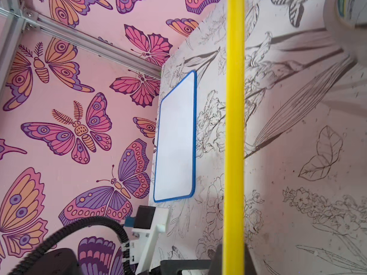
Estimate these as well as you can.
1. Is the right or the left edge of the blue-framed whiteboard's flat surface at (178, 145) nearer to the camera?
the right edge
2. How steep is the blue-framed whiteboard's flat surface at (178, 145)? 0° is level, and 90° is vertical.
1°
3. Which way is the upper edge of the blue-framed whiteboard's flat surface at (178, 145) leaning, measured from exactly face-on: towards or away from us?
away from us
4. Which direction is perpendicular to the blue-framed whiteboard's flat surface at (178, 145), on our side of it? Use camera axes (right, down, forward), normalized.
x=-0.87, y=-0.18, z=-0.46
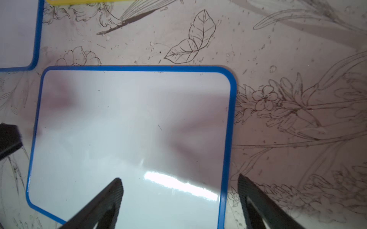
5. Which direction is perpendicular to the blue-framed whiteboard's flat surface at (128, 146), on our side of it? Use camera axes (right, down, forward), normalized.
x=-0.26, y=-0.04, z=-0.96
